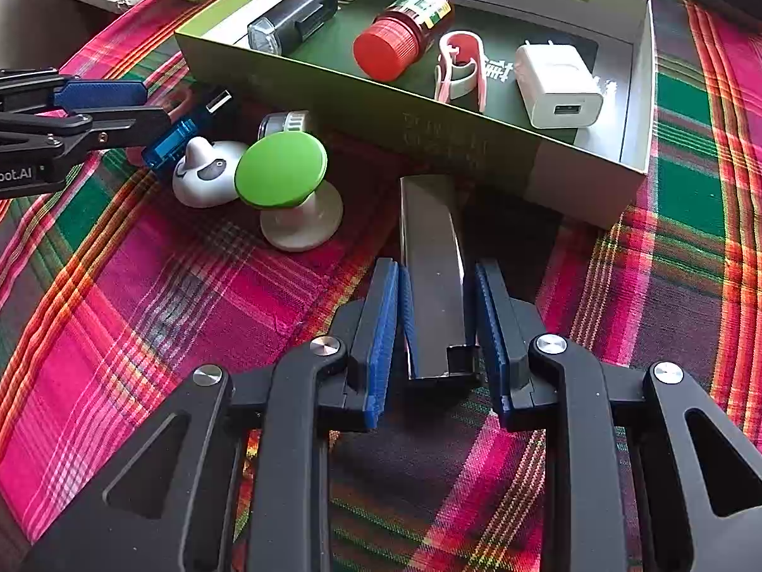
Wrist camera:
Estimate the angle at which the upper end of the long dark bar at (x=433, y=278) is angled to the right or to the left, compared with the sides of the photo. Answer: 5 degrees left
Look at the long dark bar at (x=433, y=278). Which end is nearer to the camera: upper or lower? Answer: lower
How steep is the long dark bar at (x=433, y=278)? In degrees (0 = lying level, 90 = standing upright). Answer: 8 degrees
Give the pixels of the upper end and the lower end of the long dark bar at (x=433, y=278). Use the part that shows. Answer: (x=425, y=174) and (x=442, y=382)
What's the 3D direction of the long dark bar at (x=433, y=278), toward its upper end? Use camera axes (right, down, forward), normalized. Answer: x=0.01, y=-0.86, z=0.50
